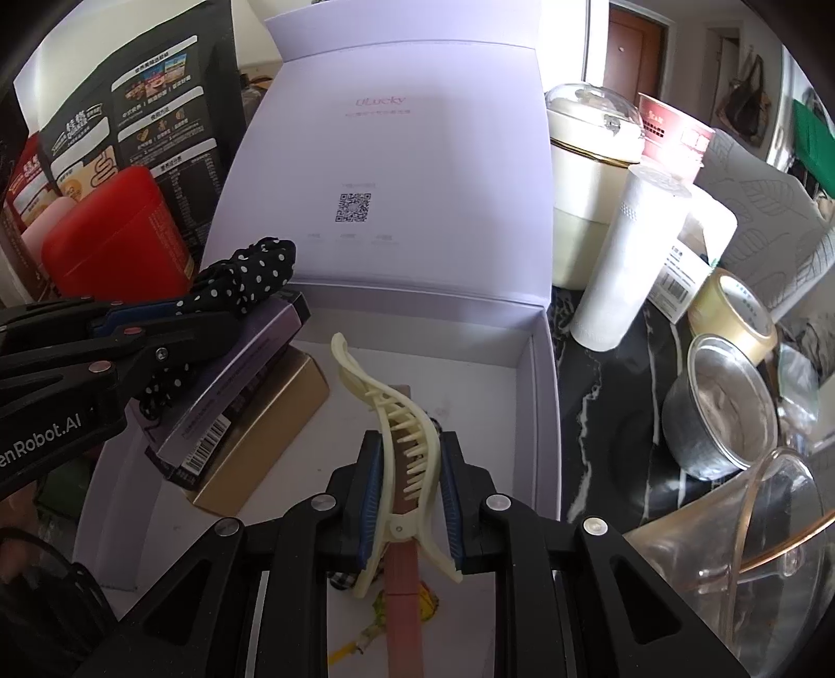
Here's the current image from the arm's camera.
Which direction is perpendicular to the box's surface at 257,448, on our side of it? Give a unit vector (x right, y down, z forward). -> x=0.86, y=0.36, z=-0.37
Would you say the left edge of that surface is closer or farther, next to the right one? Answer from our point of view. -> closer
